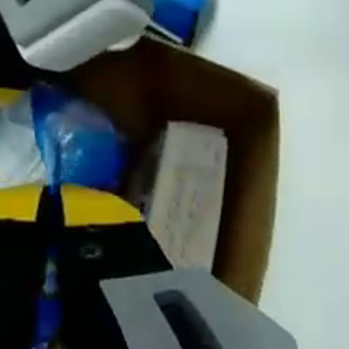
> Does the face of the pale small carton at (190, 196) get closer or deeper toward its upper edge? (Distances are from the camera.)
deeper
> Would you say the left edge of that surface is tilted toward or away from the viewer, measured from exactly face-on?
toward
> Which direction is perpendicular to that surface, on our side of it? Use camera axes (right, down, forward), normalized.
(0.32, -0.37, -0.87)
